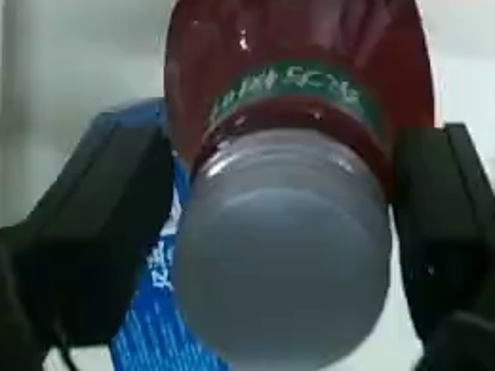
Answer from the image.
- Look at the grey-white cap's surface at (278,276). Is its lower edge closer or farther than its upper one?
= Farther
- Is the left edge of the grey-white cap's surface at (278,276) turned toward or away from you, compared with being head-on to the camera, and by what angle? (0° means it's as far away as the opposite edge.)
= 6 degrees away
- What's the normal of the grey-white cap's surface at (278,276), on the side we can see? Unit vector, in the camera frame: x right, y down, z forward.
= (-0.12, 0.52, -0.85)
